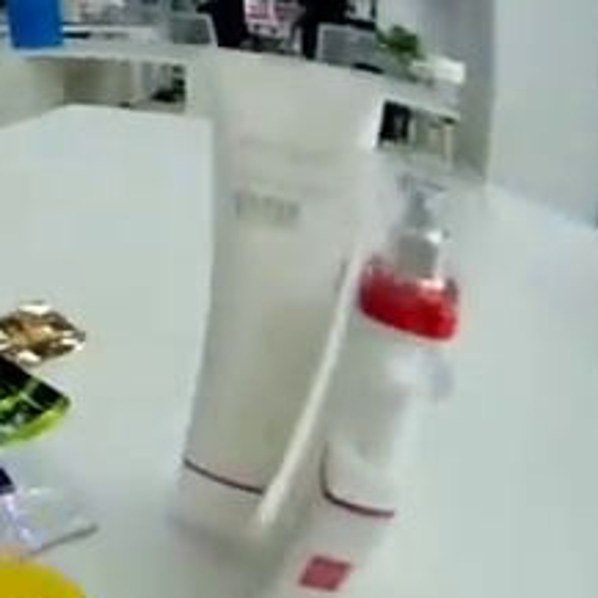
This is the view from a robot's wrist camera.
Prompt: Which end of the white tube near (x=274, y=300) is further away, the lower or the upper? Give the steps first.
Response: Ends: upper (x=297, y=59); lower (x=206, y=533)
Axis, lower to upper (right, down, forward): x=0.21, y=-0.91, z=-0.37
Result: lower

